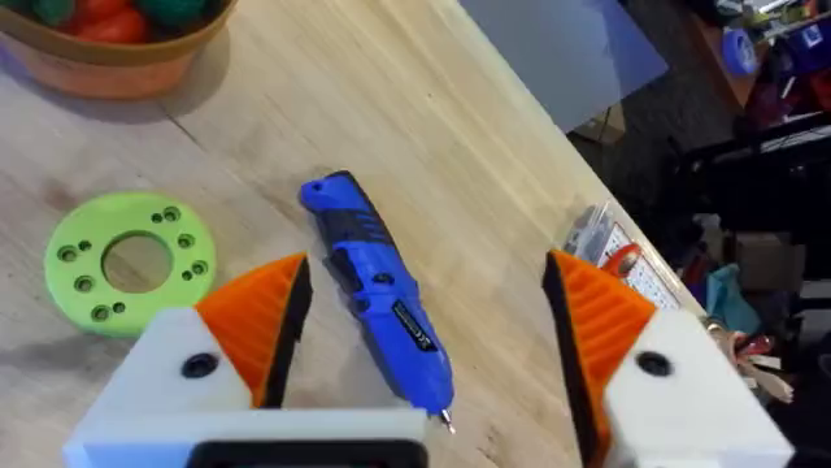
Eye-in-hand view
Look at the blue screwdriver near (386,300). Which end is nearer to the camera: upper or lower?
The upper end.
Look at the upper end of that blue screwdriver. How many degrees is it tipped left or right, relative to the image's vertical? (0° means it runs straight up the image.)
Left by 25°.
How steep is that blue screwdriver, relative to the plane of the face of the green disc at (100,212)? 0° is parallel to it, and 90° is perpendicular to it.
0°.
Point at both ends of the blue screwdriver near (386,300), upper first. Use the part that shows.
(327,173) and (449,434)
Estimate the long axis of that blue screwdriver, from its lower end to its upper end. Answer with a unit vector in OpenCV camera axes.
[-0.41, -0.91, -0.08]
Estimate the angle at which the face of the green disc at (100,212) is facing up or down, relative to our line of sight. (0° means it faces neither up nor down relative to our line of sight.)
Up by 12°.
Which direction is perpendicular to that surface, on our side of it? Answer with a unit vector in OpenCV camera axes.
[0.54, -0.18, -0.82]
